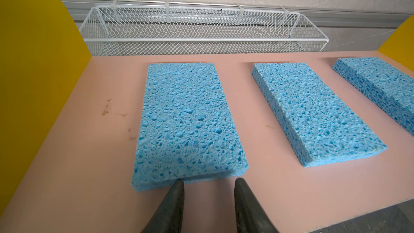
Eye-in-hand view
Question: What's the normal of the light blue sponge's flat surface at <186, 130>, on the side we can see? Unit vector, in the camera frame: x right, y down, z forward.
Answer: [0.07, -0.62, -0.78]

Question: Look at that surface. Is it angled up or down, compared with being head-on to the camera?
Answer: Up.

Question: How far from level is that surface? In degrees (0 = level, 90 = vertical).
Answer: 0 degrees.

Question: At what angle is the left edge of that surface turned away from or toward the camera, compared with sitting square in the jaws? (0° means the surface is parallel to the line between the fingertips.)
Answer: Toward by 5 degrees.

